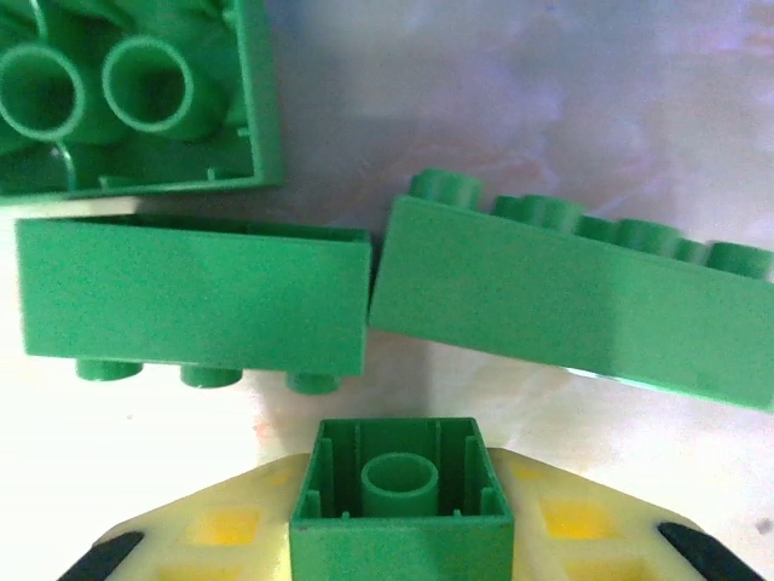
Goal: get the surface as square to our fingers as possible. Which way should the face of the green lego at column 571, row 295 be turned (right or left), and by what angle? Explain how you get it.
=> Normal (right, down, forward): (0.02, 0.19, -0.98)
Fingers: (0.01, -0.42, 0.91)
Result: Turn it 2 degrees left
